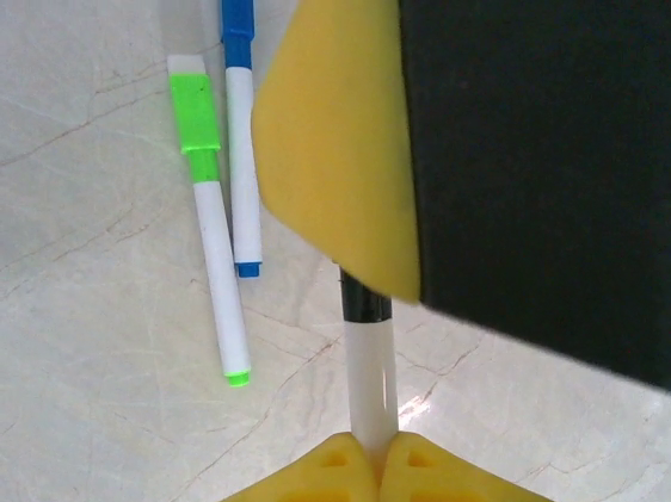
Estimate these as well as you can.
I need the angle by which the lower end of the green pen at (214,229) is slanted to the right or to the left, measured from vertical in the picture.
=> To the right by 9 degrees
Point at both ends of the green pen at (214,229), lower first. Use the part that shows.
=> (238,386) and (188,55)
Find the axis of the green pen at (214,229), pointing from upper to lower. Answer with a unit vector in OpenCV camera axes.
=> x=0.11, y=0.99, z=0.06
